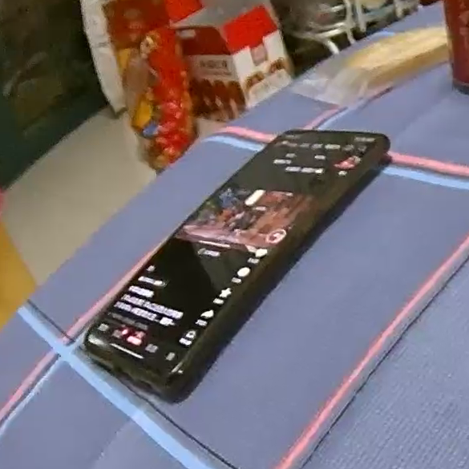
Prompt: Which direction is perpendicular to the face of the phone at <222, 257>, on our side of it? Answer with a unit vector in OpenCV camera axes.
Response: (-0.39, -0.77, -0.50)

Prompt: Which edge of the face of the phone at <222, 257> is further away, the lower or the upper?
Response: upper

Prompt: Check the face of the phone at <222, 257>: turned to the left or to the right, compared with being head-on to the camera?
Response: left

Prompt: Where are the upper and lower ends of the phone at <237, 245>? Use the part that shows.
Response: <368, 114> and <124, 390>

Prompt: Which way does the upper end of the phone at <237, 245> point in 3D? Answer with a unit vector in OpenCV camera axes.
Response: (0.61, -0.63, 0.48)

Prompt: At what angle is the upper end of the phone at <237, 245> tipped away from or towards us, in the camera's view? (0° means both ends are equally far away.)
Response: 31 degrees away

